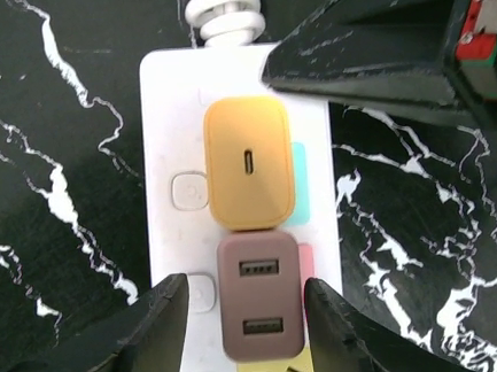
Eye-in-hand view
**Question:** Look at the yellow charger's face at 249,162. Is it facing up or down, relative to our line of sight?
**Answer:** up

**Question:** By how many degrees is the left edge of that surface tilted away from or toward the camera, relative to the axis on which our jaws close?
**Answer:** 0 degrees

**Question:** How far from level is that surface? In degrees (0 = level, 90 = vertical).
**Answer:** 1 degree

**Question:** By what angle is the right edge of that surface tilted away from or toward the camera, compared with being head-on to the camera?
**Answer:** 0 degrees

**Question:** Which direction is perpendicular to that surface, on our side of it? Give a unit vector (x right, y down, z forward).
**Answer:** (0.00, -0.17, -0.99)

